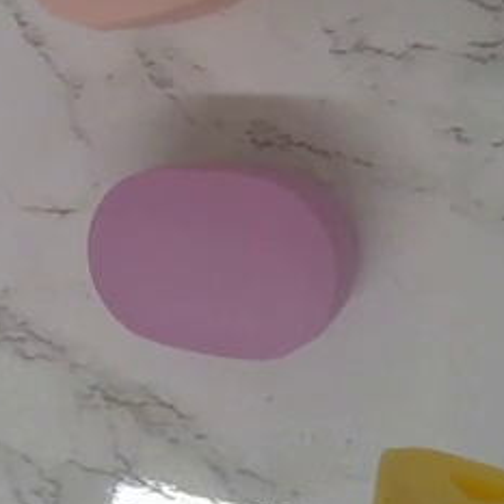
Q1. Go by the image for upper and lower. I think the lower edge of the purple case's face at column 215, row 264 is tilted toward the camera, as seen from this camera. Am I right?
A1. no

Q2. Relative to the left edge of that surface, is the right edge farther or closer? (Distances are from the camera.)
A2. closer

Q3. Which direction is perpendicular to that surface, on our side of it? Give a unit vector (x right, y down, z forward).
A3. [-0.37, 0.22, -0.90]

